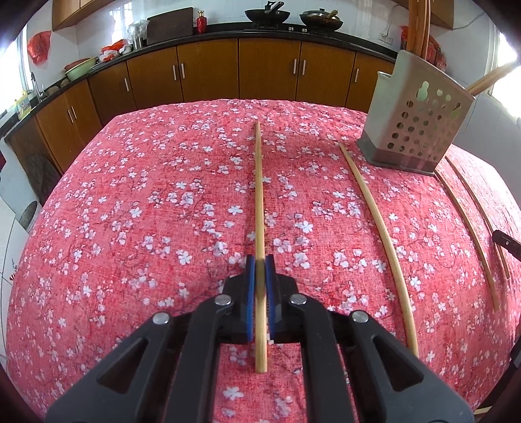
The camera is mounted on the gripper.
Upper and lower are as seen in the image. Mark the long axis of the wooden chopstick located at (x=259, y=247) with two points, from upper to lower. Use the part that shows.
(x=257, y=120) and (x=262, y=372)
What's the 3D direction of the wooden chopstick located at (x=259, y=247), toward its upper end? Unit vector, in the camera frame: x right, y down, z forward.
[-0.02, -0.77, 0.63]
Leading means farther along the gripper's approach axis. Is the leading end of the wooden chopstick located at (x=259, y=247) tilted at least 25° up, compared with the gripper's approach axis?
Yes.
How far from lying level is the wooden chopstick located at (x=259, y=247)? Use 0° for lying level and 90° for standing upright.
1°.
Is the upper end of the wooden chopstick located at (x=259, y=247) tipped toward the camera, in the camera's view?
No.
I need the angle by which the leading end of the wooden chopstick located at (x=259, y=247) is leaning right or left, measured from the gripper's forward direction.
1° left.
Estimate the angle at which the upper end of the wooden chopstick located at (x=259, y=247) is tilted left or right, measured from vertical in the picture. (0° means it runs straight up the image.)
1° left.
